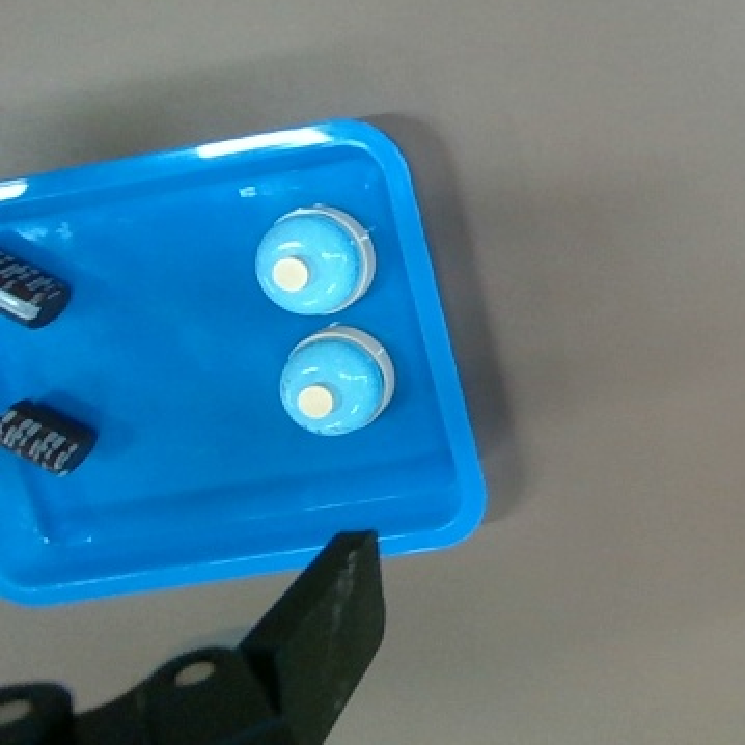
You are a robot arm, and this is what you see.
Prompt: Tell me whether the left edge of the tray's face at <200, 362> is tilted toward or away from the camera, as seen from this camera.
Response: away

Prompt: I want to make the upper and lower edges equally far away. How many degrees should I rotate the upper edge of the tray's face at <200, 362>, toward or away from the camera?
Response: turn it away from the camera by 22°

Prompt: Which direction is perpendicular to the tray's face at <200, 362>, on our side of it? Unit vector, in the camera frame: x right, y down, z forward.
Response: [-0.35, 0.34, -0.87]

